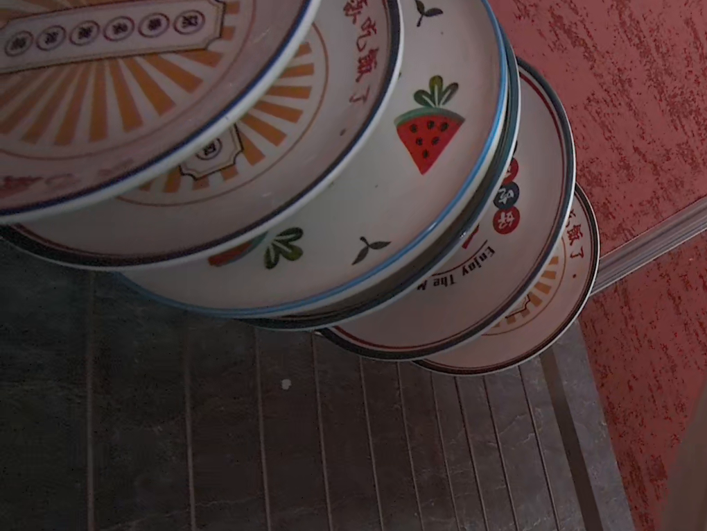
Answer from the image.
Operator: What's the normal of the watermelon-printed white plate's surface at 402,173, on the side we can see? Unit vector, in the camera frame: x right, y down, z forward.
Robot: (-0.56, -0.48, -0.68)
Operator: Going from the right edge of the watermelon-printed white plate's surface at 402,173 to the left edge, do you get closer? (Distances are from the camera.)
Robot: no
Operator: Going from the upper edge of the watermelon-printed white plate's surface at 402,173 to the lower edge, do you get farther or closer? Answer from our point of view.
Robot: closer
